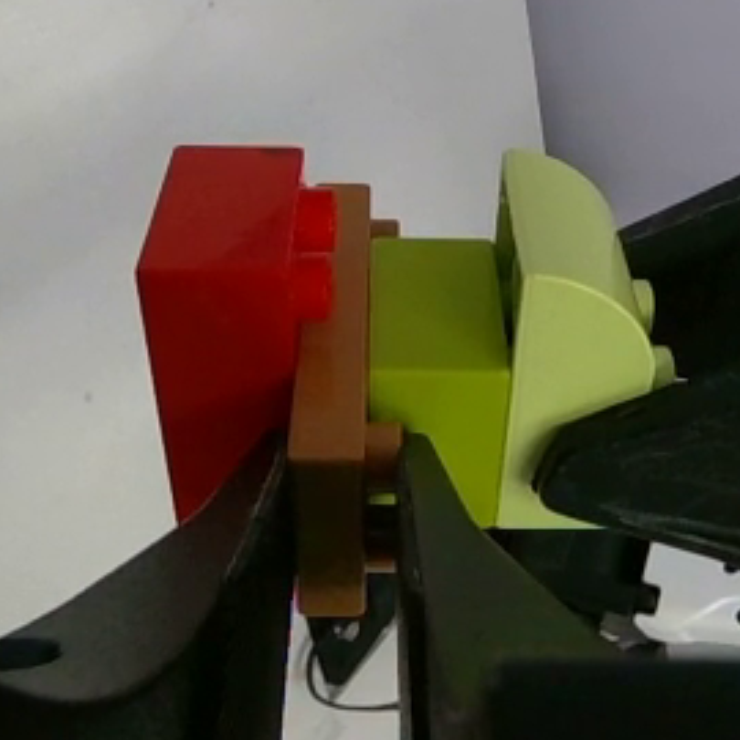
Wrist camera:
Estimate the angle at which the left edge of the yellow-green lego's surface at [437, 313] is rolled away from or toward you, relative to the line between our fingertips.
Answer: 2° toward
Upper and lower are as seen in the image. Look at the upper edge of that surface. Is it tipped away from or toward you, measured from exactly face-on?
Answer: away
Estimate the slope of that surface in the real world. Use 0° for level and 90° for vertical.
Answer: 74°
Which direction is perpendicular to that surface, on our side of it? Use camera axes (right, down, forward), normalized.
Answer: x=0.02, y=-0.74, z=-0.68
